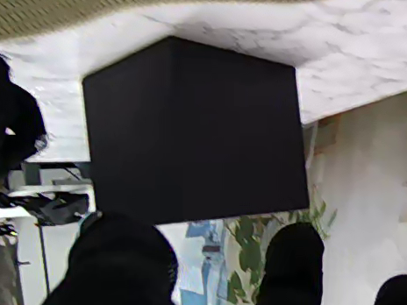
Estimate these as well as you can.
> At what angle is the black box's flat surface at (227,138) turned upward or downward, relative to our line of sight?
10 deg up
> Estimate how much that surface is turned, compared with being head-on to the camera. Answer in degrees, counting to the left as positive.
-37
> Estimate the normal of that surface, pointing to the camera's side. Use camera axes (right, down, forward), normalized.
x=0.56, y=-0.12, z=-0.82
